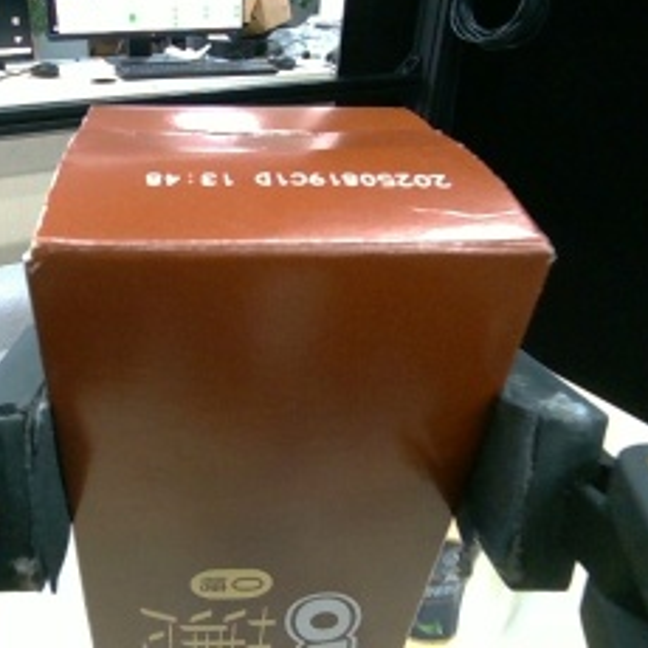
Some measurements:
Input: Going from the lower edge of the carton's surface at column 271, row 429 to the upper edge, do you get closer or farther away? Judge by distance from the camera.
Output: closer
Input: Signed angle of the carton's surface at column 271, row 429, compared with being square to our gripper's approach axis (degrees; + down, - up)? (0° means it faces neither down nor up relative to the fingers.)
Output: 15
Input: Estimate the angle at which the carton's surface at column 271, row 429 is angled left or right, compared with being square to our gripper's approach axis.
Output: right by 3°
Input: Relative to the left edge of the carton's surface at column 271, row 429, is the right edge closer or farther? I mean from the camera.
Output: farther
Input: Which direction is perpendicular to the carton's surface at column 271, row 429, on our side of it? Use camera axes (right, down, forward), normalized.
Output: (0.22, 0.55, -0.81)
